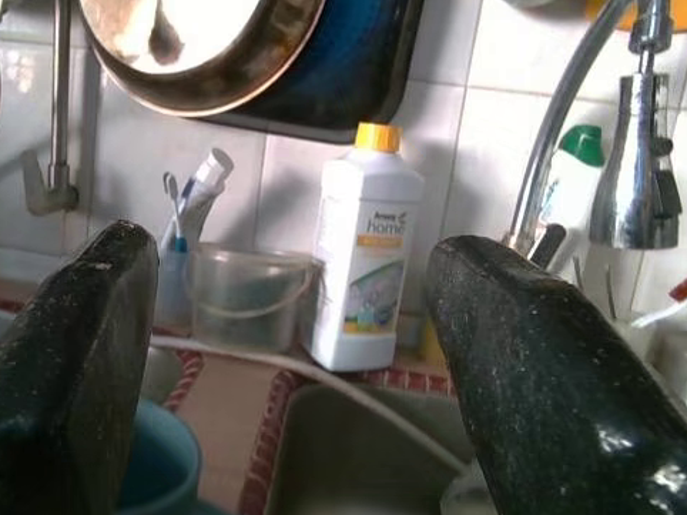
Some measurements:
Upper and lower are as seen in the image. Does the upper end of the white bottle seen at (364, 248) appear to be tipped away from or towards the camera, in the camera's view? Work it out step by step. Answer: Ends: upper (375, 124); lower (352, 373)
Axis, lower to upper (right, down, forward): [0.09, -0.98, -0.15]
Result: Towards the camera
